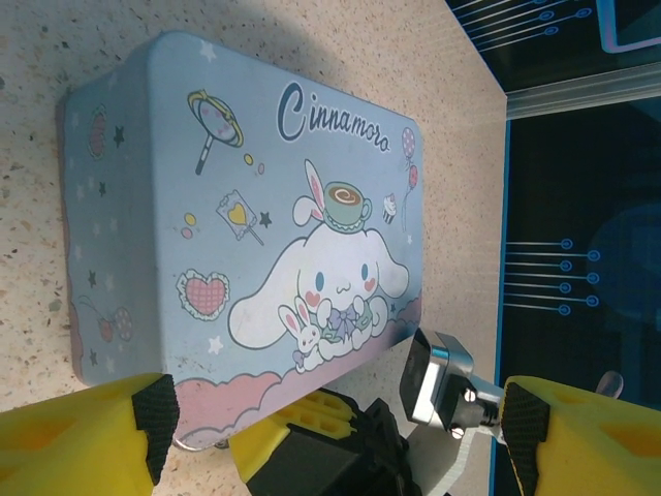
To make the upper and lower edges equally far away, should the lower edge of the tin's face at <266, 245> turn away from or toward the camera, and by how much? Turn it toward the camera by 3°
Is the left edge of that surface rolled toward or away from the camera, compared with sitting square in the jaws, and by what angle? Toward the camera by 52°
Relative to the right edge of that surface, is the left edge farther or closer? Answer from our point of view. Closer
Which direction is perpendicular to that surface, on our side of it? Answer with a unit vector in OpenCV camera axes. (0.78, 0.04, -0.62)
